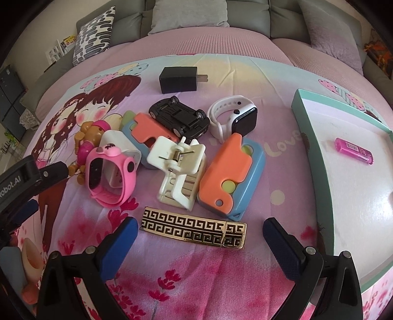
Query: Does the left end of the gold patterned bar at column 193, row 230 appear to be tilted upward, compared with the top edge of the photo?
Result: Yep.
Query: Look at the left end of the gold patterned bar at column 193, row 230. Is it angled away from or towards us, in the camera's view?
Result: Away.
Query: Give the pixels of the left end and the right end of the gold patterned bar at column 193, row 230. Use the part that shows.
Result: column 141, row 218 and column 245, row 237
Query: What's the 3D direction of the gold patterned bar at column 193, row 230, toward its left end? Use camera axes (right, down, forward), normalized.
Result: [-0.98, -0.10, 0.20]
